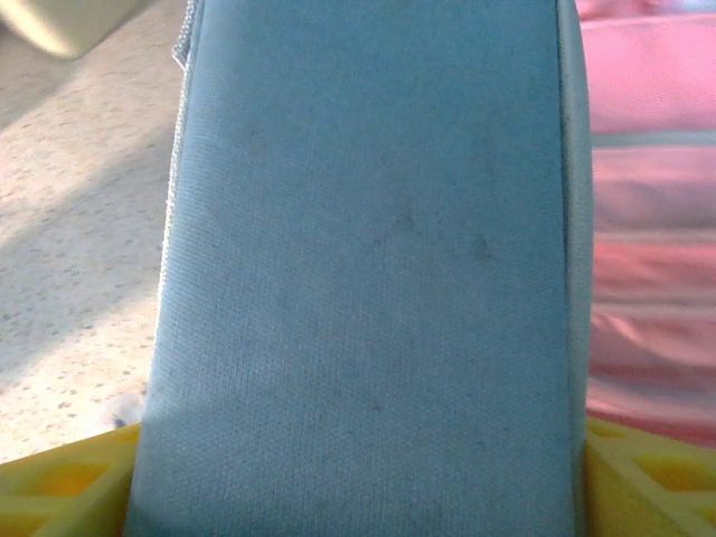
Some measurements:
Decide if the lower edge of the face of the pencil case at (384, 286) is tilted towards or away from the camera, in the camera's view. Towards
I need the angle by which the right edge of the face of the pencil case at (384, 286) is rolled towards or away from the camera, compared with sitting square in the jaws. 4 degrees away
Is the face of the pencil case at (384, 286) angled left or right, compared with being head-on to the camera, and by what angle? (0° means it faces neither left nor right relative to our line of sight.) 6 degrees right
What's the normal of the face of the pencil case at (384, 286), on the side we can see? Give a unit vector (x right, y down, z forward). (0.05, -0.21, -0.98)
